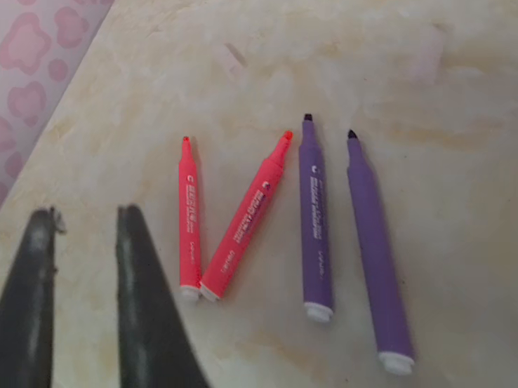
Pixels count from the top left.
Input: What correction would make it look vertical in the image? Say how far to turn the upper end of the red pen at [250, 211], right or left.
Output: Turn it left by 27°
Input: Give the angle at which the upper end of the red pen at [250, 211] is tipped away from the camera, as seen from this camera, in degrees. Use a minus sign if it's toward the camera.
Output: 4
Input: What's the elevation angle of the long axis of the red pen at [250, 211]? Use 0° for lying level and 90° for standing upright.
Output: 2°
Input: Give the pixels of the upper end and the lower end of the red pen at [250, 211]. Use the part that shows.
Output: [291, 131] and [207, 297]
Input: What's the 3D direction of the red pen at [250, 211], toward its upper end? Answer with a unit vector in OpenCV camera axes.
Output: x=0.52, y=-0.85, z=0.11
